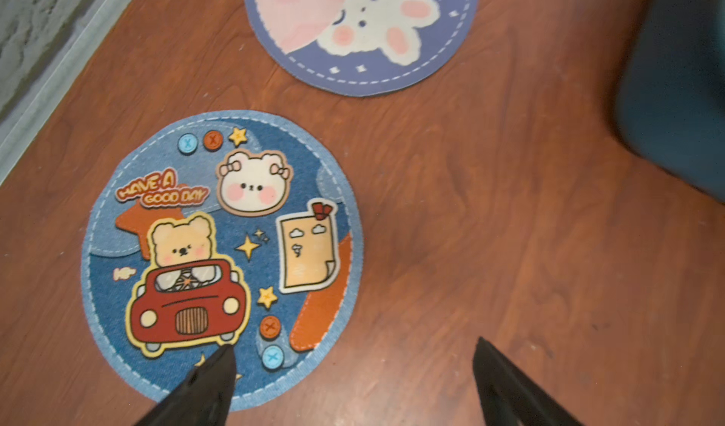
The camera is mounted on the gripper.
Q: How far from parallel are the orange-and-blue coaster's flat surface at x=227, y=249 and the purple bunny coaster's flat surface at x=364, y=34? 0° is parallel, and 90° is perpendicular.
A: 1 degree
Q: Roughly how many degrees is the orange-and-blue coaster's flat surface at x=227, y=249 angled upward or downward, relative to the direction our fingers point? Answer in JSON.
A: {"direction": "up", "degrees": 35}
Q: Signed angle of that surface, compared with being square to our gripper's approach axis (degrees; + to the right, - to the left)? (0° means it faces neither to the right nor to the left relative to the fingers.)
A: 1
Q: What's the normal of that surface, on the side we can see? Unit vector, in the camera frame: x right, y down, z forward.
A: [0.03, -0.12, -0.99]
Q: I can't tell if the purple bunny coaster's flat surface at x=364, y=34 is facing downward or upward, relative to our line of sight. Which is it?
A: Up
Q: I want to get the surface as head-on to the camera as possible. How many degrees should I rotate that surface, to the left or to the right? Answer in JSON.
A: {"turn": "left", "degrees": 1}
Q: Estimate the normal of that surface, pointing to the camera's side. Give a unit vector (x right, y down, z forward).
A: [0.02, -0.12, -0.99]
